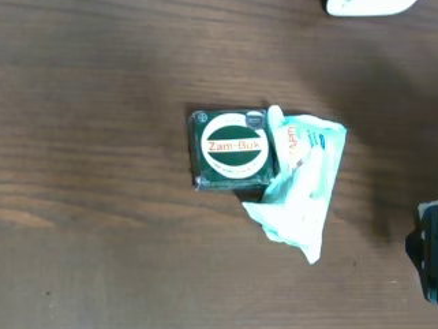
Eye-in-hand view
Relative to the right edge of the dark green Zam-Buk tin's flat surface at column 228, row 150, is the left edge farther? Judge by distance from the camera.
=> no
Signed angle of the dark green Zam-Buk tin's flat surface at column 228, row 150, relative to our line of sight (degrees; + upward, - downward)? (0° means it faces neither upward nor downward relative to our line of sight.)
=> 20
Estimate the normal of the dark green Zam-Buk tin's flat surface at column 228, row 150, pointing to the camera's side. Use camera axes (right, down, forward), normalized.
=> x=0.23, y=-0.31, z=-0.92
